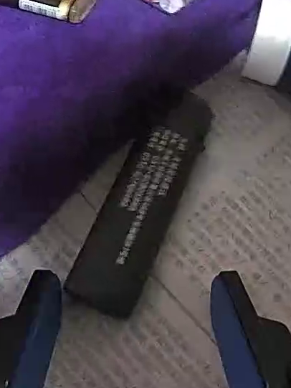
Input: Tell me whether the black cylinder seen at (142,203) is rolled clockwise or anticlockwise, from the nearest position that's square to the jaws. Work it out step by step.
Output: Ends: upper (194,94); lower (89,311)
Axis, lower to upper (right, down, forward): x=0.41, y=-0.83, z=0.38
Fingers: x=-0.03, y=-0.31, z=0.95
Result: clockwise
